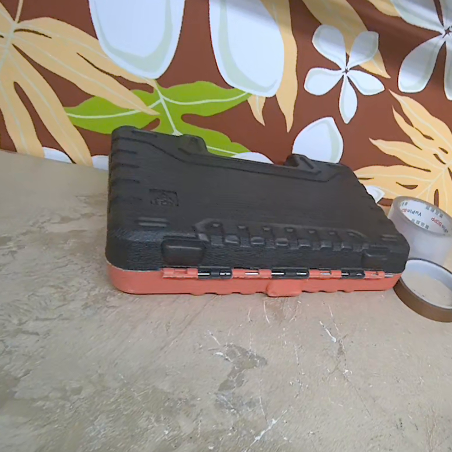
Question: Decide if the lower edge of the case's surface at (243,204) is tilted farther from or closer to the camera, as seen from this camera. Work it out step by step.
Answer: Normal (right, down, forward): [0.14, -0.85, -0.51]
Result: Closer.

